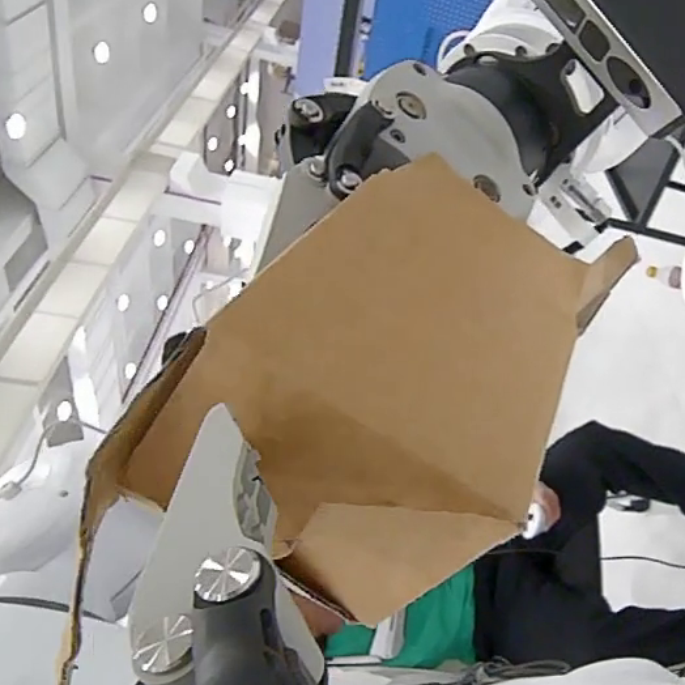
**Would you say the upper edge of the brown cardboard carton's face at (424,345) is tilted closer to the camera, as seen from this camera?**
No.

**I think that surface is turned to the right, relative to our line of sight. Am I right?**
Yes.

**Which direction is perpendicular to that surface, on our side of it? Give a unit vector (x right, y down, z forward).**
x=0.15, y=-0.42, z=-0.90

